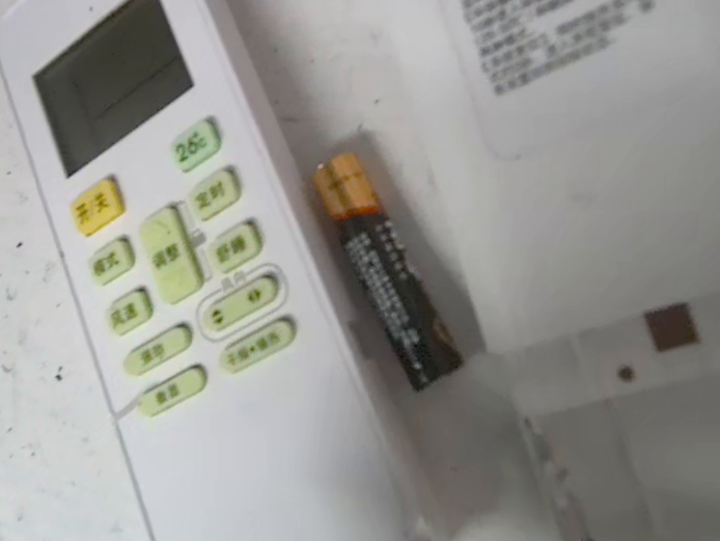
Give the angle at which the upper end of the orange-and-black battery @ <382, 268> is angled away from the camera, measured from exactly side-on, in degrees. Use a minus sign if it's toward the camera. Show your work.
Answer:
Ends: upper <329, 160>; lower <438, 380>
Axis, lower to upper (right, down, forward): [-0.45, -0.87, 0.19]
Result: 10
